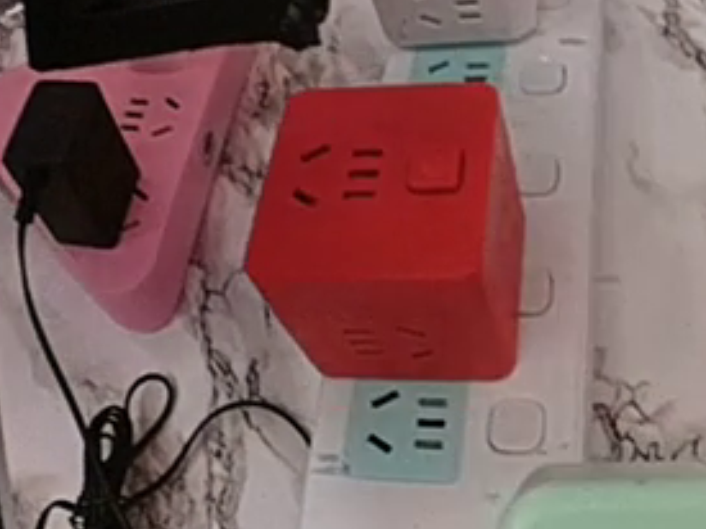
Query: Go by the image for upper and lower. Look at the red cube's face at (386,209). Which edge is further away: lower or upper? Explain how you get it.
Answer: Normal (right, down, forward): (-0.28, -0.49, -0.83)
Result: upper
